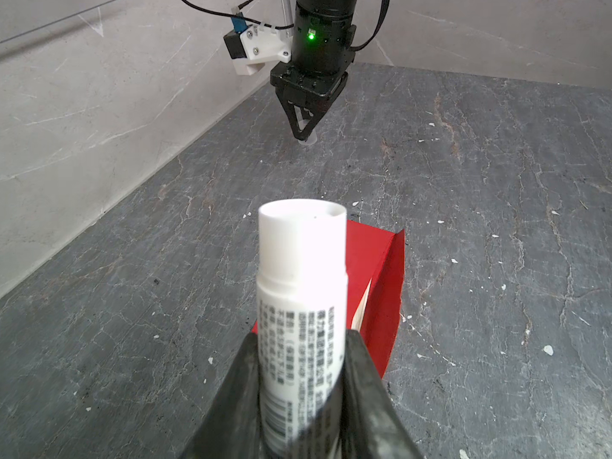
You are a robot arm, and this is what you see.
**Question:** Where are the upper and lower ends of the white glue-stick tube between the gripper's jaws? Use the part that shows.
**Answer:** [306, 199] and [297, 458]

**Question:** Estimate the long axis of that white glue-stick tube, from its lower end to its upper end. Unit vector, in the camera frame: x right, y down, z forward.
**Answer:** x=0.04, y=-0.98, z=-0.21

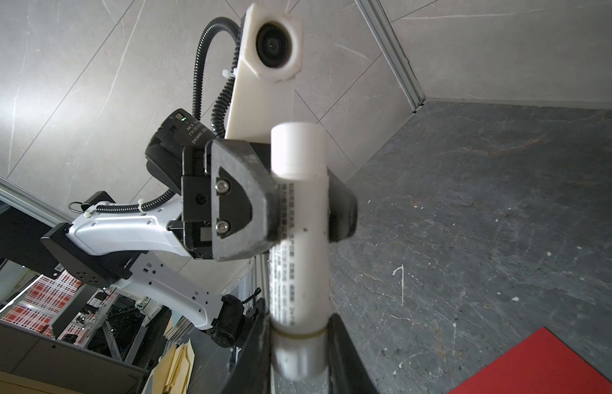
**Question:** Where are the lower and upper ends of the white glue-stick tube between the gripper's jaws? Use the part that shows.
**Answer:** [298, 380] and [304, 122]

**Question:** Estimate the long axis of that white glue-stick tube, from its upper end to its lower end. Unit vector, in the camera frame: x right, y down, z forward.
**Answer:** x=-0.02, y=1.00, z=-0.03

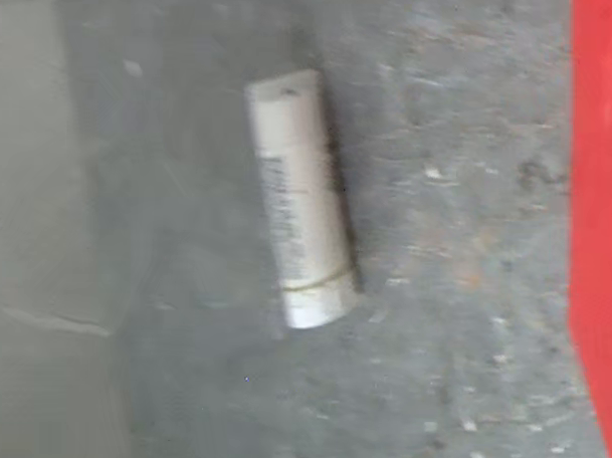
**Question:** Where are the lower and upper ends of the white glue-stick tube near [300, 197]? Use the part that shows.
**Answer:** [326, 323] and [276, 77]

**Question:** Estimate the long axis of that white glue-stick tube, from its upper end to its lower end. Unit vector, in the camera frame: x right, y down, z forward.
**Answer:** x=0.27, y=0.93, z=0.24

